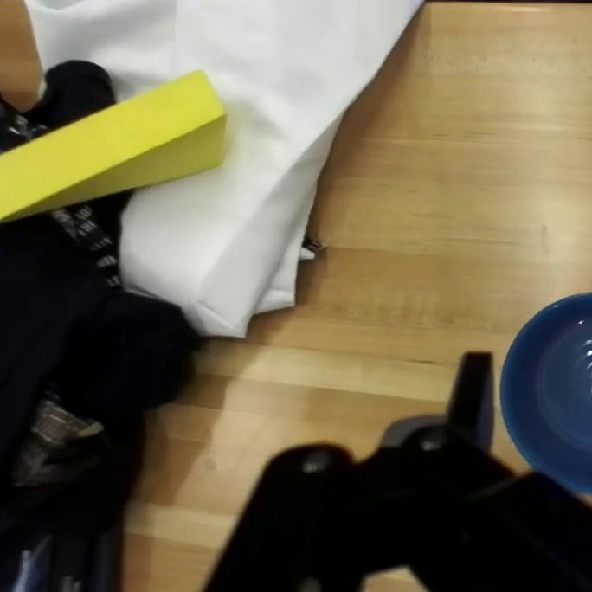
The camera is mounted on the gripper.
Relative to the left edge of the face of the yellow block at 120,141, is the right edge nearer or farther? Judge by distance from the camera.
Nearer.
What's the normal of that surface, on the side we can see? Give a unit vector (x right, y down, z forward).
[-0.33, -0.03, -0.94]
